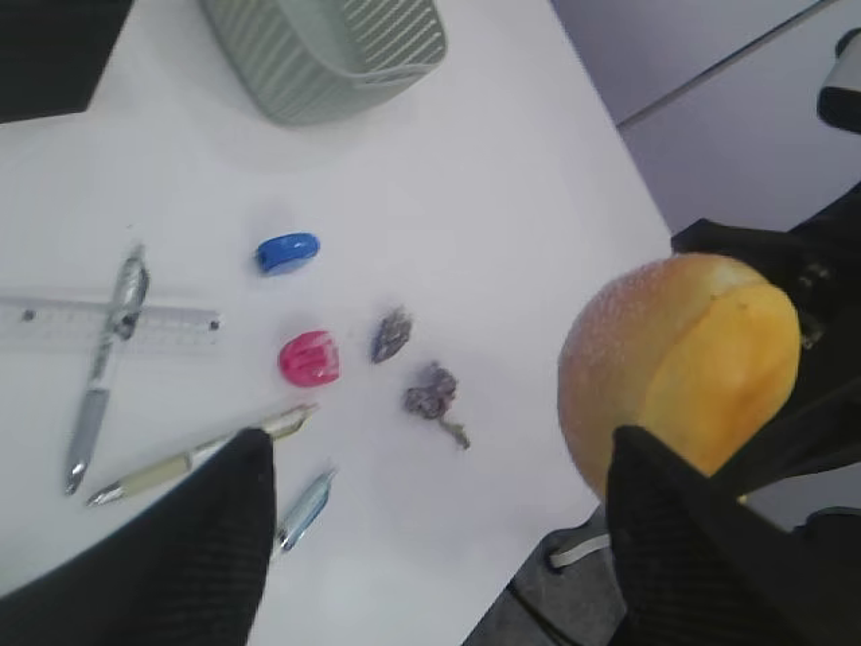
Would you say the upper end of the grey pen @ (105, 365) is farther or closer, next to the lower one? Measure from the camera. Farther
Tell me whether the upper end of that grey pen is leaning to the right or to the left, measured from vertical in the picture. Right
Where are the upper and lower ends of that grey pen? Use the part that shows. (142, 245) and (66, 494)
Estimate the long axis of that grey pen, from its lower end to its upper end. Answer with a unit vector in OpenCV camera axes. [0.06, -0.91, 0.42]
